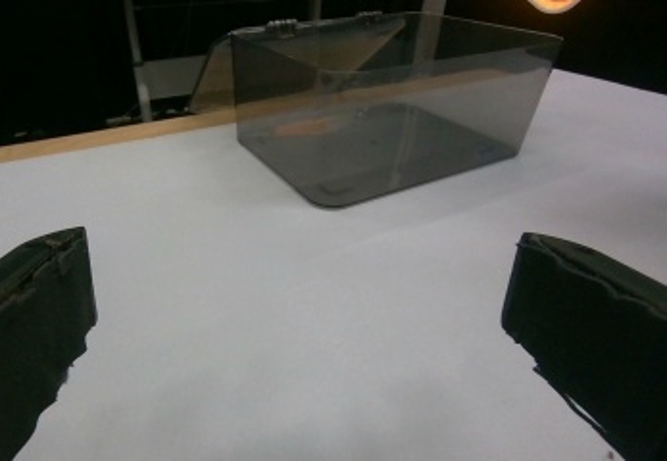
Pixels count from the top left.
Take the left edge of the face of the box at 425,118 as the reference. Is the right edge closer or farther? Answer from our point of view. farther
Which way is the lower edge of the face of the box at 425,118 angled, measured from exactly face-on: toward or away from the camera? away
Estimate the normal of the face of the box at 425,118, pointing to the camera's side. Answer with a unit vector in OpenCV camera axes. [0.55, 0.51, -0.66]
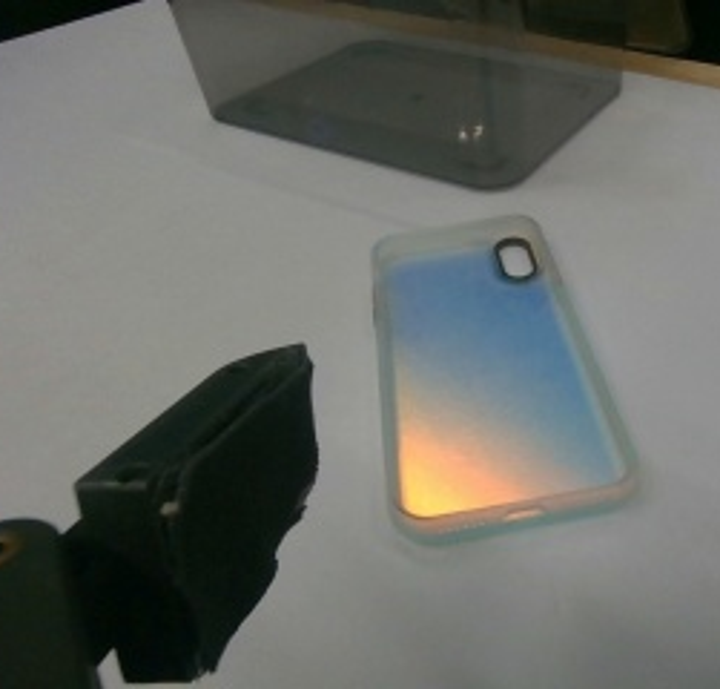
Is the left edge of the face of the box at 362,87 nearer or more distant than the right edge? more distant
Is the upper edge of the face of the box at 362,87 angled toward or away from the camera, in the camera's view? toward
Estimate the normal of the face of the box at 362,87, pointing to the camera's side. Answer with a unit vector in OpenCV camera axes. [-0.63, 0.60, -0.49]
